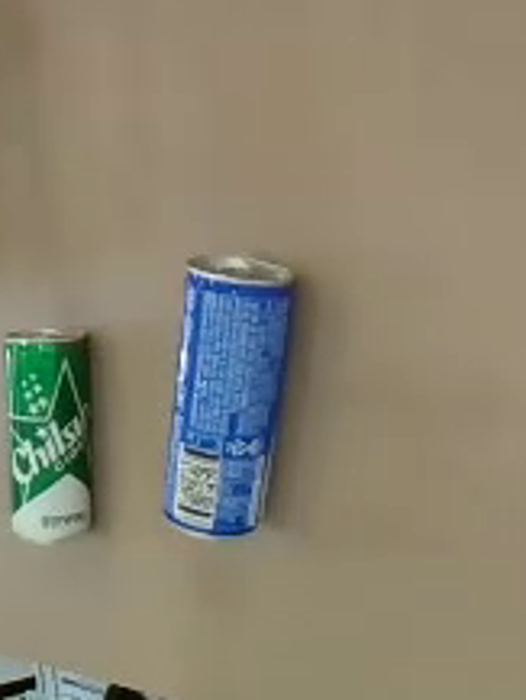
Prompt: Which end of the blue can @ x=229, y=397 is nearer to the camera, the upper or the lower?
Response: Upper

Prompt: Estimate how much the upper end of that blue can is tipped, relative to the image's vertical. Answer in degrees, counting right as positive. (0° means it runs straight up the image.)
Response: 7

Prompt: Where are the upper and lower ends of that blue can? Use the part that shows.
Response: x=245, y=256 and x=210, y=537

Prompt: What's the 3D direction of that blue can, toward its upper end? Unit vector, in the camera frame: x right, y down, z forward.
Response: (0.14, -0.96, -0.25)

